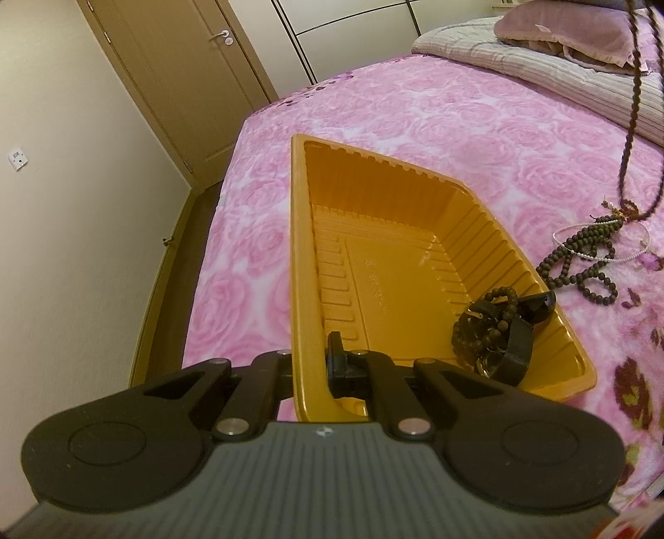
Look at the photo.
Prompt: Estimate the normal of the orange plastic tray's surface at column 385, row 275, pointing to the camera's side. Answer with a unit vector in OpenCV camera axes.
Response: [0.30, -0.69, -0.66]

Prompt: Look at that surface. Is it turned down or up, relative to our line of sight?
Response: up

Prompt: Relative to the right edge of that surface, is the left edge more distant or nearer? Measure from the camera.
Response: nearer

